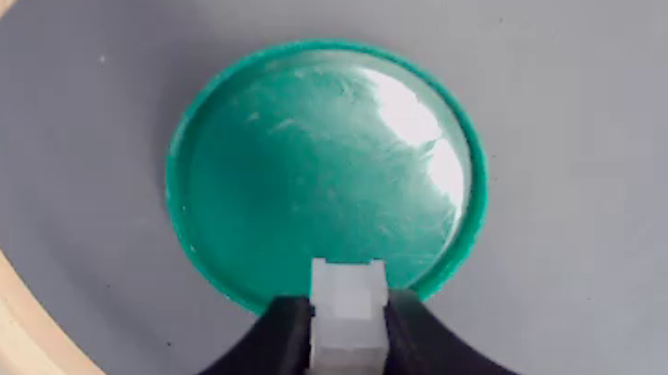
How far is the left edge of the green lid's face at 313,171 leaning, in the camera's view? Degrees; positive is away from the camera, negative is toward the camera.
3
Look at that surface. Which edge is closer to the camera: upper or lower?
Upper
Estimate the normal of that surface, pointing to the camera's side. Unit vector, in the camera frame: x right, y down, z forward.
x=-0.02, y=0.29, z=-0.96
